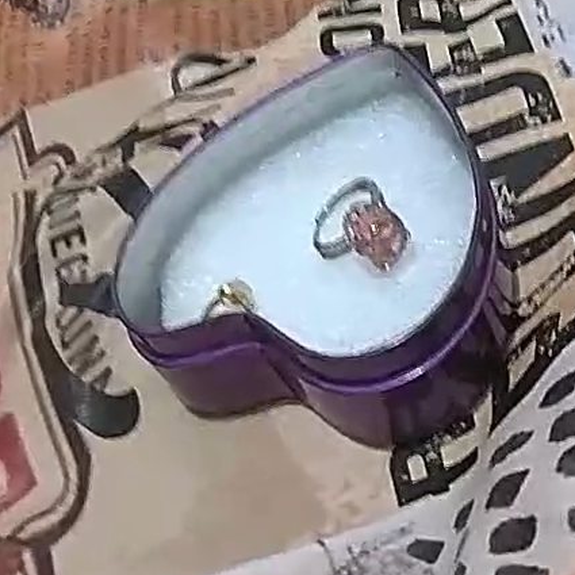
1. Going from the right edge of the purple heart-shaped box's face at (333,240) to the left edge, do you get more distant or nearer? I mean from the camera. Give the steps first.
Normal (right, down, forward): [-0.37, -0.63, -0.68]
Result: more distant
